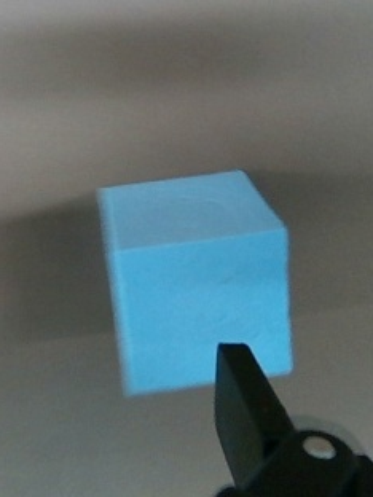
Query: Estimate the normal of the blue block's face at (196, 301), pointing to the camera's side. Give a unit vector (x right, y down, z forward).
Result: (0.18, 0.42, -0.89)
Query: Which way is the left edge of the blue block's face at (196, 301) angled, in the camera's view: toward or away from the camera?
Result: Toward
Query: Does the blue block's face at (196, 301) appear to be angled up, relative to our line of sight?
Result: No
